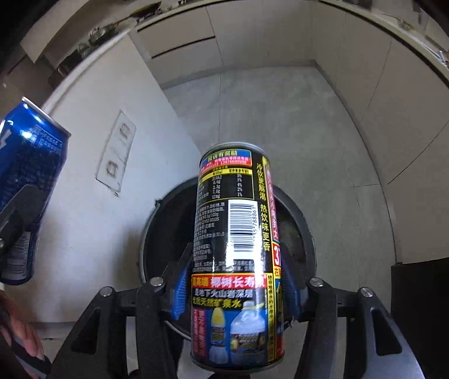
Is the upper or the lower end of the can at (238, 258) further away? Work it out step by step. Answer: Ends: upper (232, 142); lower (244, 372)
Axis, lower to upper (right, down, forward): [-0.02, -0.86, 0.51]
Result: upper
